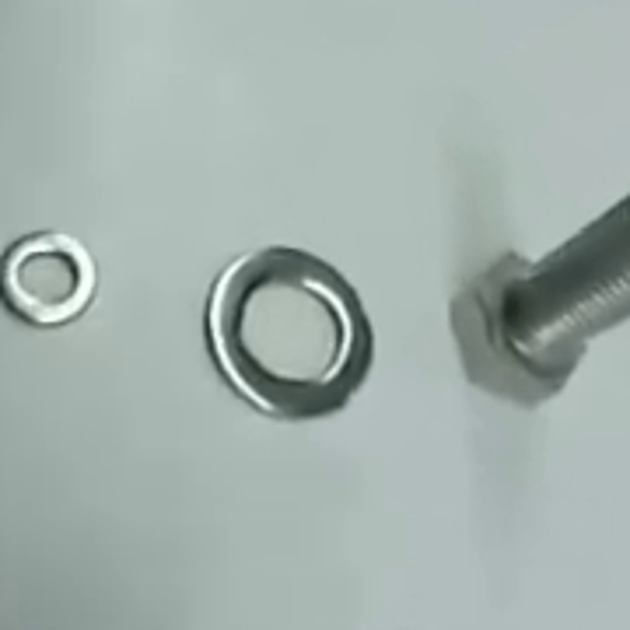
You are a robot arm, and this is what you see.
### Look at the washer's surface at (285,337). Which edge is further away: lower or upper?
Upper

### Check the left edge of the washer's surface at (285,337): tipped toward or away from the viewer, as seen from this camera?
Toward

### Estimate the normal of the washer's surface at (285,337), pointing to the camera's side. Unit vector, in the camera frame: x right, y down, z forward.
(0.38, -0.38, -0.84)

